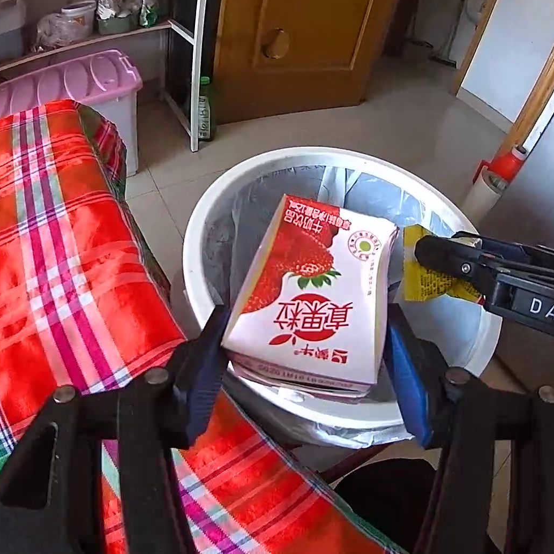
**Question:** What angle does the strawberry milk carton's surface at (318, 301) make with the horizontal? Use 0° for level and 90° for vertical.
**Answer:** 11°.

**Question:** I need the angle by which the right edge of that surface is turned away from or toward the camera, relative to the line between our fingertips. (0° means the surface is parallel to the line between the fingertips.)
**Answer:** Away by 1°.

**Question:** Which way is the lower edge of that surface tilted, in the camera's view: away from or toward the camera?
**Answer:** Toward.

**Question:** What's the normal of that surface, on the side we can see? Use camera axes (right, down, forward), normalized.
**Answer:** x=-0.04, y=-0.52, z=-0.85

